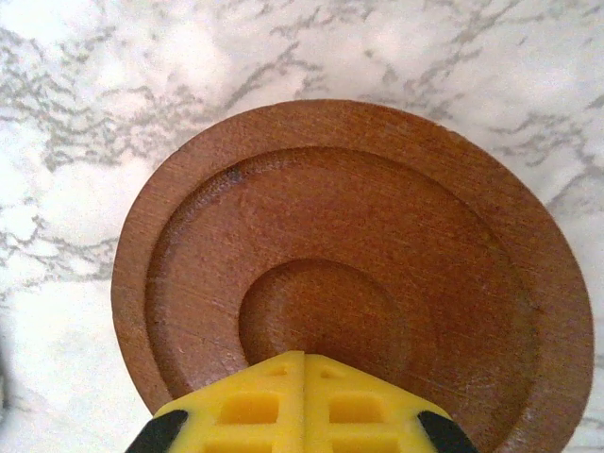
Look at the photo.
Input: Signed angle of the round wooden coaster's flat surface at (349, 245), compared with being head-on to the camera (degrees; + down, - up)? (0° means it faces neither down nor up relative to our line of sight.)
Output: 20
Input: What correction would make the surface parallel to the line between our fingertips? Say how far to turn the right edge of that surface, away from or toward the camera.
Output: Turn it away from the camera by 12°.
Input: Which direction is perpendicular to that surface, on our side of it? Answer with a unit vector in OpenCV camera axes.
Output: (-0.22, 0.29, -0.93)
